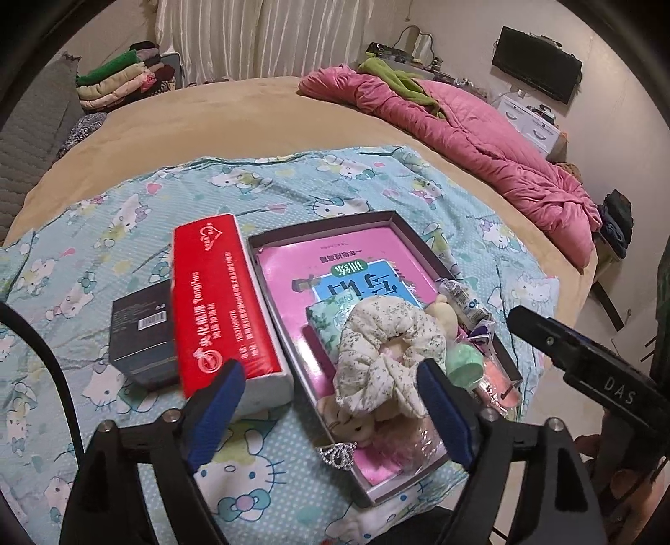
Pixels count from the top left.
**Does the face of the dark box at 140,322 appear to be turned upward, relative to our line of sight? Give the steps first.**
Normal (right, down, forward): (0.08, -0.67, -0.74)
Result: Yep

